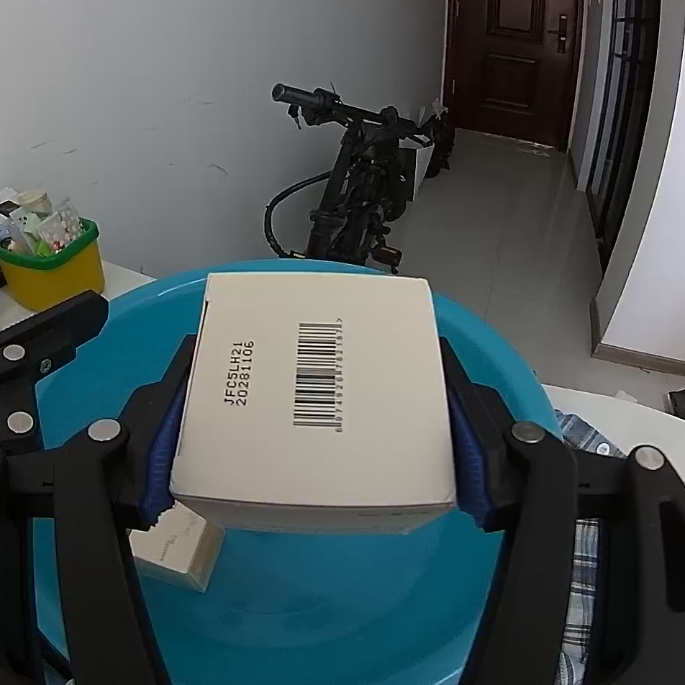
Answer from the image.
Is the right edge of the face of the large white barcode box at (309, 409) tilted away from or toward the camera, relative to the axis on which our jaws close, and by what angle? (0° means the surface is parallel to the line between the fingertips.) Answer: 0 degrees
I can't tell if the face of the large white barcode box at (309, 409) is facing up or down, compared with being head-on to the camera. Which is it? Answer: up
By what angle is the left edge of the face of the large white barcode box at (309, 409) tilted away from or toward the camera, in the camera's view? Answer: 0 degrees
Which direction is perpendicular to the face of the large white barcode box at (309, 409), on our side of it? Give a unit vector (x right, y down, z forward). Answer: (0.06, -0.50, -0.87)
